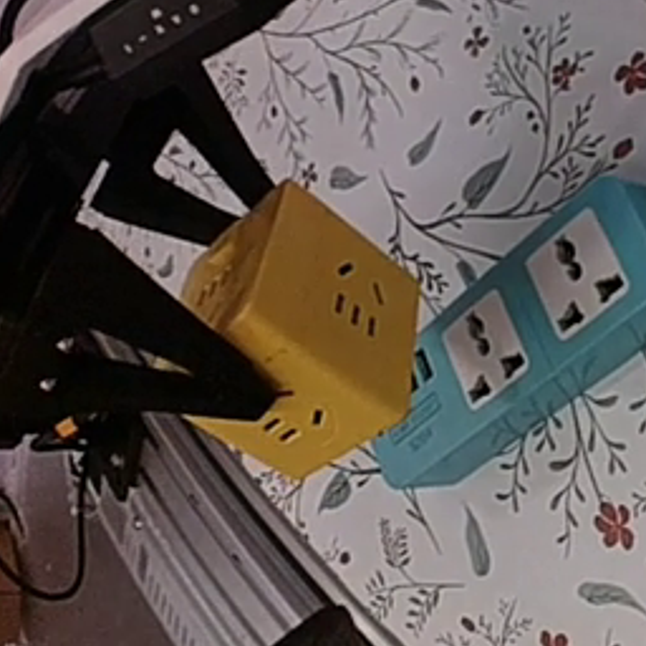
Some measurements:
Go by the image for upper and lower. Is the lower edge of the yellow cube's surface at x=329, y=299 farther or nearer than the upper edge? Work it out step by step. Normal (right, down, forward): (0.60, -0.45, -0.66)
Result: Nearer
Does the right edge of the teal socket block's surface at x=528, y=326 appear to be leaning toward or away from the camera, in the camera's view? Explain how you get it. Normal (right, down, forward): (-0.82, -0.05, -0.57)
Result: Toward
